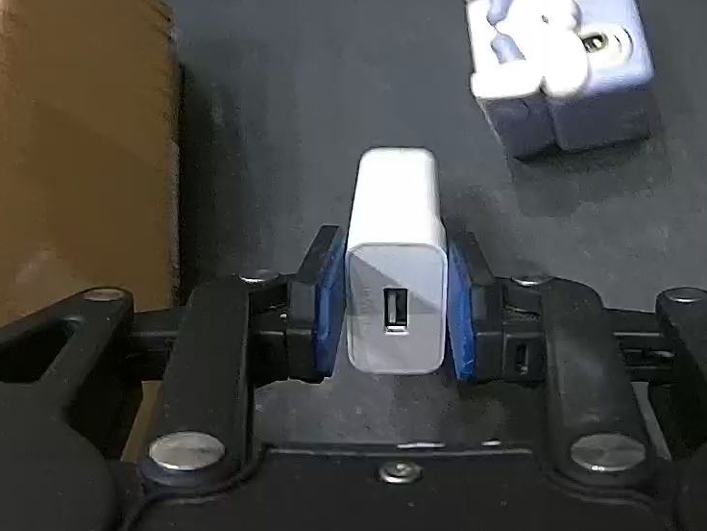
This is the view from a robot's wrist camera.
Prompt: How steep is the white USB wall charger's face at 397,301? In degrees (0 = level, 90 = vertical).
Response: 43 deg

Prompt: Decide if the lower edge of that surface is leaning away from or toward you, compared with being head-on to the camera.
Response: Away from me

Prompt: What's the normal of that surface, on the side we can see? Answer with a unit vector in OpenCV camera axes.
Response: (-0.07, 0.43, -0.90)

